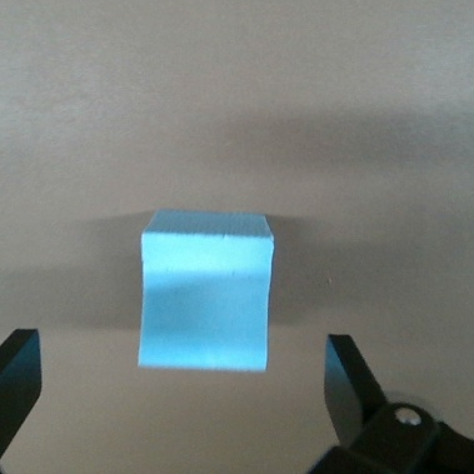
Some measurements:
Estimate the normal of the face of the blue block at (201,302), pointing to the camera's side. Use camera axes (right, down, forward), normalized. x=0.07, y=0.19, z=-0.98
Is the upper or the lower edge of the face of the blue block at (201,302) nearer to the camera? The upper edge.
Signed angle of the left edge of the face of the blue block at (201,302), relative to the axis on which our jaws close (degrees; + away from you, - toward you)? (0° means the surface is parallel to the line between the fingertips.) -2
